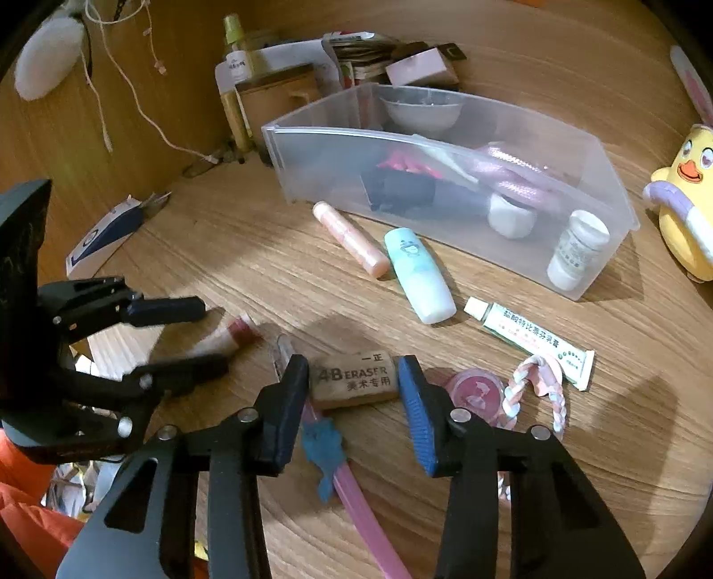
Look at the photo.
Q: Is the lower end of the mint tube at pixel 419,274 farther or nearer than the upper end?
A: nearer
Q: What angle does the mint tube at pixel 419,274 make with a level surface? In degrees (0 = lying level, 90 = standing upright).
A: 2°
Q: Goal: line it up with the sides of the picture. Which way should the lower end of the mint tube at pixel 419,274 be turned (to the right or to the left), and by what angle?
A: turn it left by 27°
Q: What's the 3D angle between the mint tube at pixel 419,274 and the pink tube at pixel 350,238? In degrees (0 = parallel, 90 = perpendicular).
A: 18°
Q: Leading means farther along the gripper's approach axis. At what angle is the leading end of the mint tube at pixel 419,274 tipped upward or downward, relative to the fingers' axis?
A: up by 38°
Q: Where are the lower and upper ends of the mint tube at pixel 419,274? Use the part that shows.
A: 442,322 and 394,228
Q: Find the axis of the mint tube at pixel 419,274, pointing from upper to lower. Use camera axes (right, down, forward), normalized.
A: [0.25, 0.76, -0.60]
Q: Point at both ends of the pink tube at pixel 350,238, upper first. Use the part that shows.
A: 316,203 and 385,273
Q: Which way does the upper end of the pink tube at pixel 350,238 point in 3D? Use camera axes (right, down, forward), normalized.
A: [-0.53, -0.65, 0.55]
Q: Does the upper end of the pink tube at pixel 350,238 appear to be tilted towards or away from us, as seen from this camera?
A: away
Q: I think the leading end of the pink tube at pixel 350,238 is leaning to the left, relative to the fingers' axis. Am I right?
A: yes
